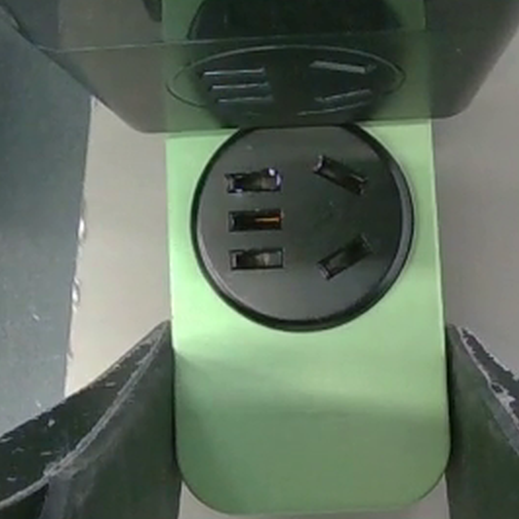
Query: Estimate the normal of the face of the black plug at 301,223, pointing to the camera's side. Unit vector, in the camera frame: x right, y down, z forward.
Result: (-0.13, -0.04, -0.99)
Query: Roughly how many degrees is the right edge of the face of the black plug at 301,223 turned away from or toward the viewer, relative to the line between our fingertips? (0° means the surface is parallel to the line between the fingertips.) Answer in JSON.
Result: {"direction": "toward", "degrees": 2}
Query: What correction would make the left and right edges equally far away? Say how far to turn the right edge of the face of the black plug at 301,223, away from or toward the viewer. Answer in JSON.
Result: {"turn": "away", "degrees": 4}
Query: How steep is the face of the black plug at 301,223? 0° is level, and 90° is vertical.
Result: 2°
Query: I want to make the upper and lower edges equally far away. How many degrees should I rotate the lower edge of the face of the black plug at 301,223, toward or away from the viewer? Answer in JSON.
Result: {"turn": "away", "degrees": 5}
